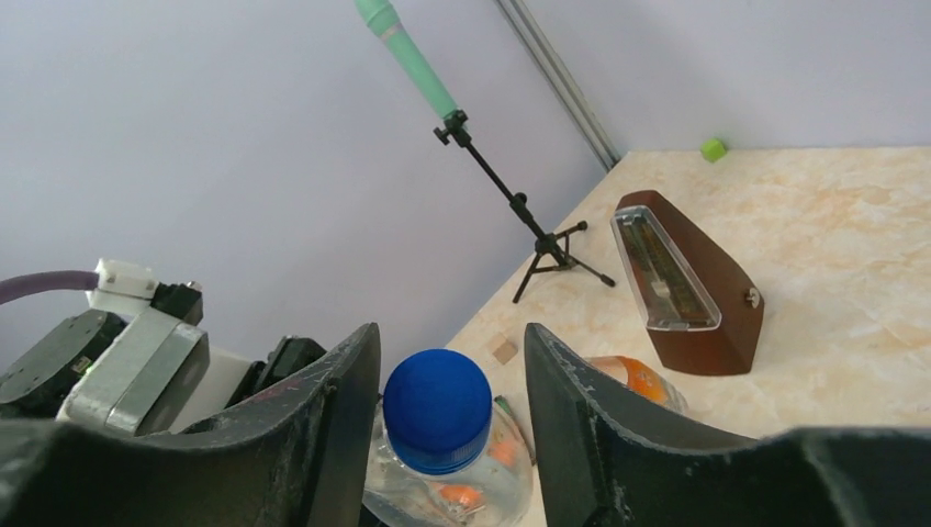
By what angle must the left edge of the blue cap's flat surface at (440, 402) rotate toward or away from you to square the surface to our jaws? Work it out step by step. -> Normal (right, down, forward): (0.16, -0.51, -0.85)
Line between the fingertips: (1.00, 0.01, 0.01)
Result: Turn it away from me by 8 deg
